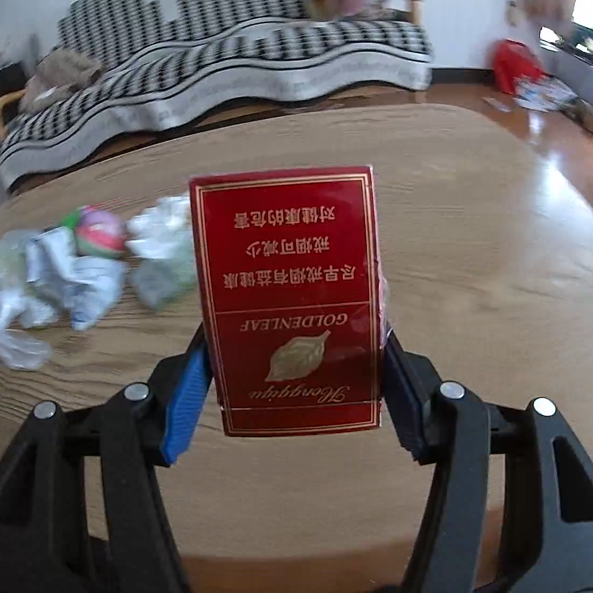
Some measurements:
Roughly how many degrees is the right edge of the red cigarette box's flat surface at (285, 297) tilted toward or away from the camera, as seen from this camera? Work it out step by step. Normal (right, down, forward): x=0.00, y=0.23, z=-0.97
Result: toward by 2 deg
